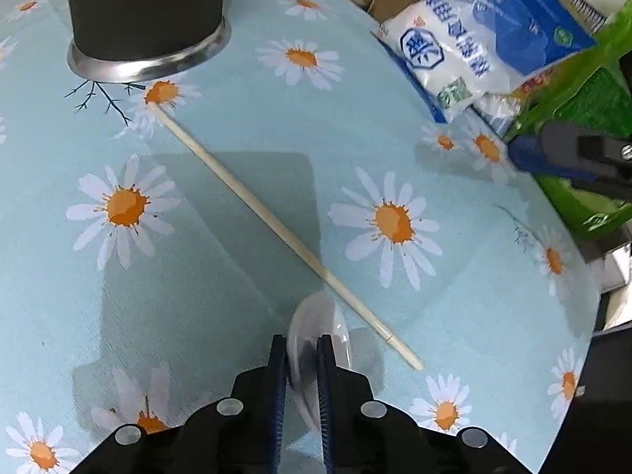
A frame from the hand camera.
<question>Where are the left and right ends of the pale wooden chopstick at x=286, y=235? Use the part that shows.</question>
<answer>x=149, y=102 and x=422, y=369</answer>
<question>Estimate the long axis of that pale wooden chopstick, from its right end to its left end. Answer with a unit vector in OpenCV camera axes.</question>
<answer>[-0.71, -0.70, 0.07]</answer>
